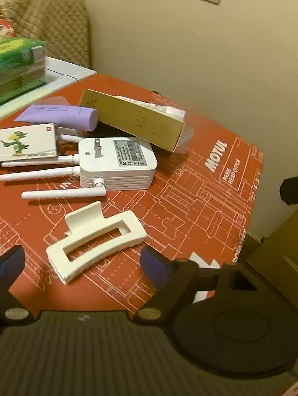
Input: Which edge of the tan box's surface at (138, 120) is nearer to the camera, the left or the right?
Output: right
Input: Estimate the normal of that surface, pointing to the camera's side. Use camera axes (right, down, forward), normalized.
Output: [-0.37, 0.20, -0.91]
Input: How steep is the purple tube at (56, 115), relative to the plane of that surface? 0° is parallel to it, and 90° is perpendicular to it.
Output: 11°
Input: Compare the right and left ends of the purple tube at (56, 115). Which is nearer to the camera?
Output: right
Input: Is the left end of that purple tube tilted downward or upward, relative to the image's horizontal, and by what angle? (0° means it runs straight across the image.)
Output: 7° up
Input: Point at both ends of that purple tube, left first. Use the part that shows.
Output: (15, 111) and (97, 121)
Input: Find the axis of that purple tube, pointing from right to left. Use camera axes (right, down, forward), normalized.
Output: [-0.95, -0.27, 0.12]
